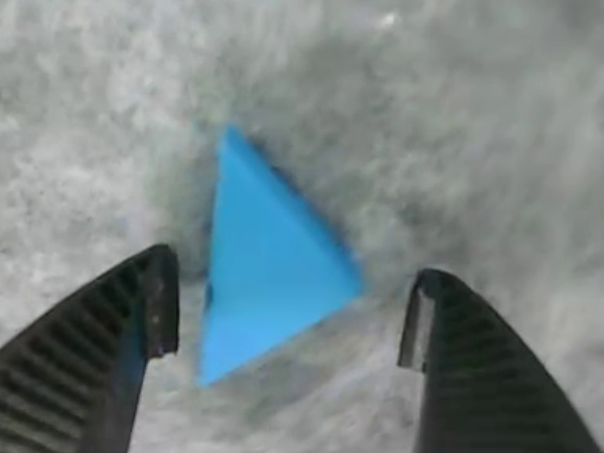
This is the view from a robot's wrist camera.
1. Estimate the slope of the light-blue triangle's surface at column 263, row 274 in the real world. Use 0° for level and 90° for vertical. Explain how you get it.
Normal (right, down, forward): (0.00, 0.52, -0.85)
Up: (0.03, 0.55, -0.83)
Result: 3°
